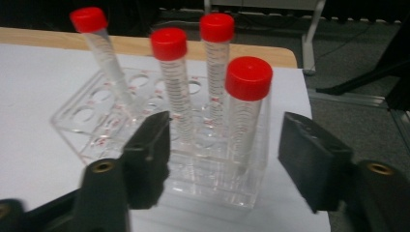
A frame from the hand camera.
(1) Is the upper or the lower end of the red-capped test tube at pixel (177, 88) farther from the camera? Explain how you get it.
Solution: Ends: upper (165, 28); lower (187, 143)
Axis, lower to upper (right, down, forward): (-0.05, -0.67, -0.74)
Result: lower
